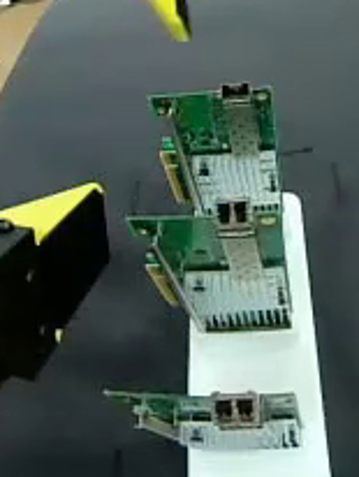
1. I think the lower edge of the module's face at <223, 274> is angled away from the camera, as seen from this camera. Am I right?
Yes
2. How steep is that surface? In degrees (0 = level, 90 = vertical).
86°
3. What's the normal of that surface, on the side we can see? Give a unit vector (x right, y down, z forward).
[-0.08, 0.83, -0.55]
